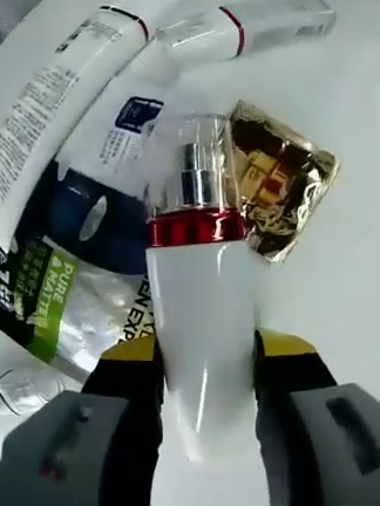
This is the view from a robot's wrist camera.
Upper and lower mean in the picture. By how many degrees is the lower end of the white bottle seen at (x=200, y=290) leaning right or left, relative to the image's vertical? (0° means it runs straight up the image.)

right by 4 degrees

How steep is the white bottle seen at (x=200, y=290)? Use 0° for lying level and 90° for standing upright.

4 degrees

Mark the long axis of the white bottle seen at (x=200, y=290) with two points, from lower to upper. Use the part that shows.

(x=215, y=459) and (x=188, y=117)

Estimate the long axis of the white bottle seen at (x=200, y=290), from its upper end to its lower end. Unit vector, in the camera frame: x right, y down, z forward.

(0.07, 1.00, 0.01)

